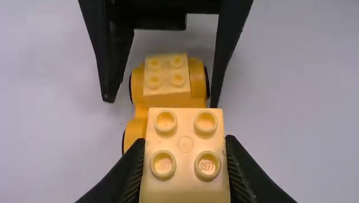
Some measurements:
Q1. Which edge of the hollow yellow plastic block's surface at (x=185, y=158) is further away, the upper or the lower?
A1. Upper

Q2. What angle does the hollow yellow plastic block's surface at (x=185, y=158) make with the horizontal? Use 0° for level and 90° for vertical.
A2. 7°

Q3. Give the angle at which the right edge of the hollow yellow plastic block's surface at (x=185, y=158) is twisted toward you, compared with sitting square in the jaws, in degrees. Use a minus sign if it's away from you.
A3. 1

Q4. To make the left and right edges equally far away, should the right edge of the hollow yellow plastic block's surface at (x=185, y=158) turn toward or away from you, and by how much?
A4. Turn it away from me by 1°

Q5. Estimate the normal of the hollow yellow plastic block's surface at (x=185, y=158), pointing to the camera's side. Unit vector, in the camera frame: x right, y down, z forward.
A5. x=-0.04, y=-0.43, z=-0.90

